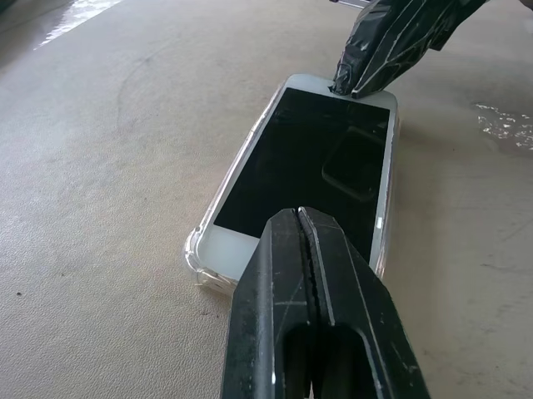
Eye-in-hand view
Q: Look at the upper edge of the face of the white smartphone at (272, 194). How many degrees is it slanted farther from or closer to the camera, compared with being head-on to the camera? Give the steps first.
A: Normal (right, down, forward): (0.07, -0.63, -0.77)
Result: farther from the camera by 40 degrees
